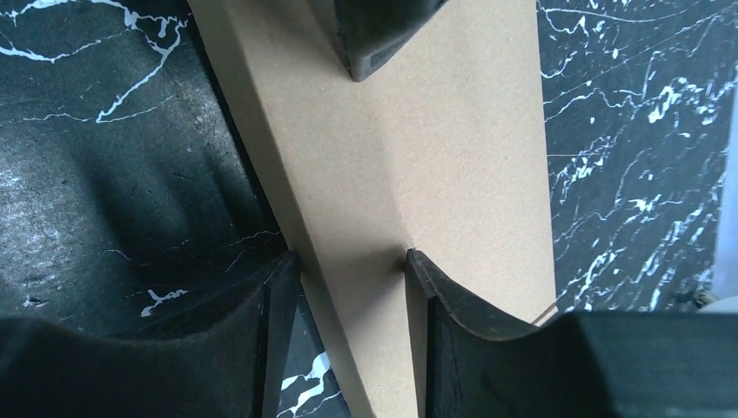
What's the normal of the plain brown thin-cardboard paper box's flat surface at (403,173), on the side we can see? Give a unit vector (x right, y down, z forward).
x=0.53, y=0.21, z=-0.82
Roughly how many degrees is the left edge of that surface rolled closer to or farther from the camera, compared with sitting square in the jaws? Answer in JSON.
{"direction": "closer", "degrees": 32}
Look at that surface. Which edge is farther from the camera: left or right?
the right edge
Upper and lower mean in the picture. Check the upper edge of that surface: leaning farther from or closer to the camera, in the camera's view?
closer
